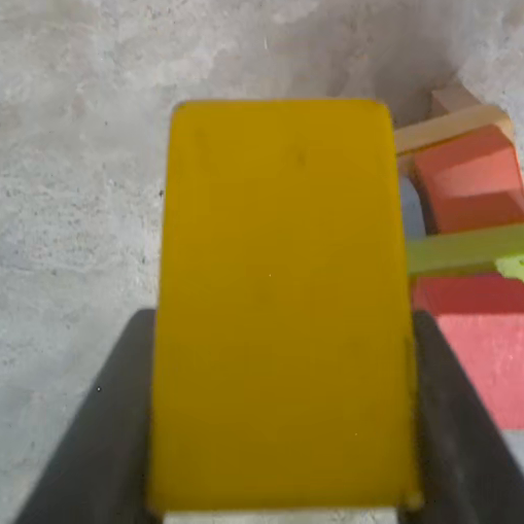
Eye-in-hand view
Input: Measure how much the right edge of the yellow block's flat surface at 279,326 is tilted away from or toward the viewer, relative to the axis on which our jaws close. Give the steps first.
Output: Normal (right, down, forward): [-0.02, -0.14, -0.99]
Line between the fingertips: [1.00, 0.00, -0.01]
Result: 0 degrees.
